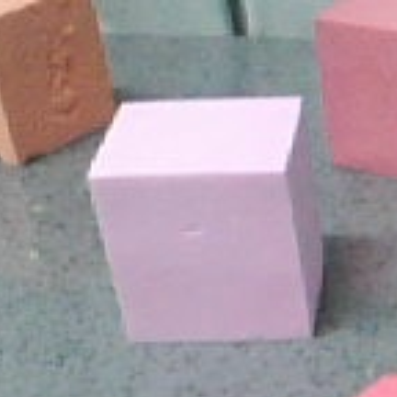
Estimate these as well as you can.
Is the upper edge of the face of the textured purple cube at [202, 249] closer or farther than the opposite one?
closer
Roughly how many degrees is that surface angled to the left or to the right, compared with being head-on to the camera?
left by 10 degrees
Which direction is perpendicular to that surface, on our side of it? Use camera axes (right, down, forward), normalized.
[-0.15, 0.43, -0.89]
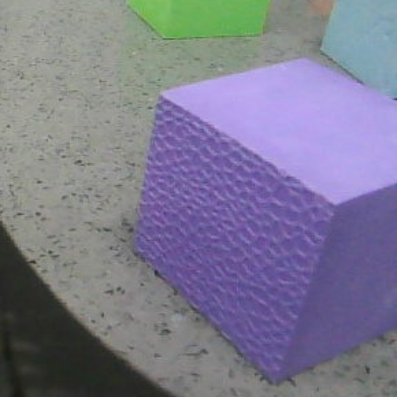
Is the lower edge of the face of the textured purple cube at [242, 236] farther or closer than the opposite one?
farther
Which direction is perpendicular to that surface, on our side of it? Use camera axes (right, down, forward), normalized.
[-0.73, 0.25, -0.64]
